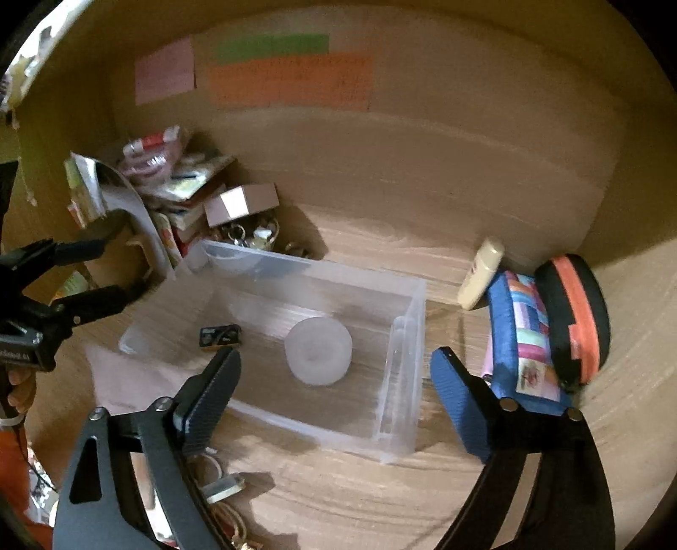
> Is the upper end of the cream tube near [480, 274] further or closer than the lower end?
Closer.
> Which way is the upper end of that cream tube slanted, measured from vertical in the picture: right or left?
Right.
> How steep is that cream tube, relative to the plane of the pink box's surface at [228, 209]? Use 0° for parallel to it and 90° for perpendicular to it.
17°.
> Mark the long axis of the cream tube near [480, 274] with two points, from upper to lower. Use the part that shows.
[497, 239] and [462, 308]
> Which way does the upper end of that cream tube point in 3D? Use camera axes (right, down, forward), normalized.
(0.05, -0.73, -0.68)
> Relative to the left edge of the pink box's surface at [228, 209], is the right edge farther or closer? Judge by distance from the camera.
Closer.
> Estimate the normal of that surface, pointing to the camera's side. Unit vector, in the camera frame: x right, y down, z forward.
(-0.31, 0.39, -0.87)
